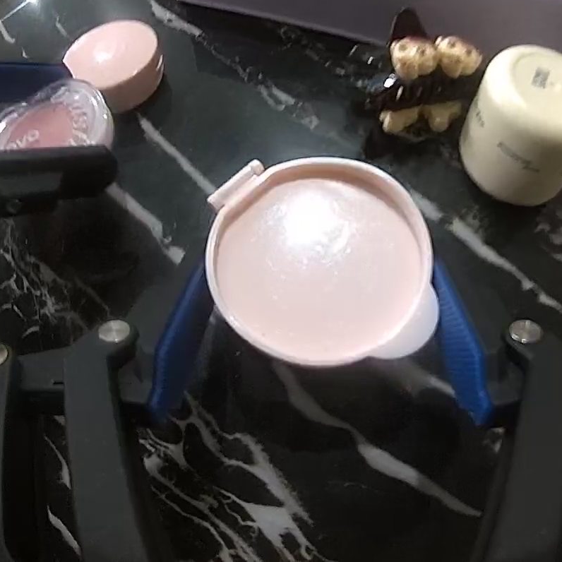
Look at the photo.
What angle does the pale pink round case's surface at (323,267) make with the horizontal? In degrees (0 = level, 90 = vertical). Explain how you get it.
Normal (right, down, forward): x=-0.06, y=-0.31, z=-0.95
Up: x=-0.04, y=-0.33, z=-0.94
Result: 2 degrees
